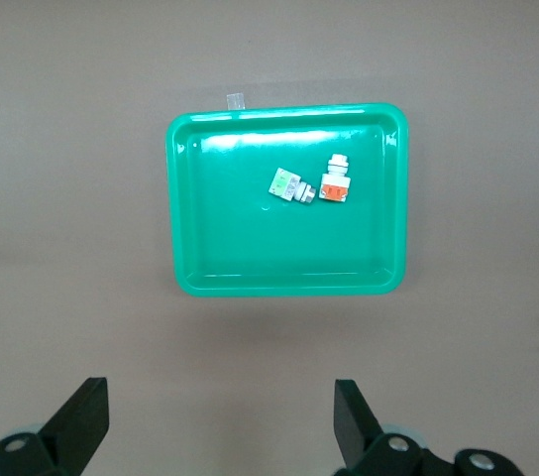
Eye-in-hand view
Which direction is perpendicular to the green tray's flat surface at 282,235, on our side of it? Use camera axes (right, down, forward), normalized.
[-0.03, 0.17, -0.99]
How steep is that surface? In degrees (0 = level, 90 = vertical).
0 deg
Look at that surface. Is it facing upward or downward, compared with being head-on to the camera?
Down
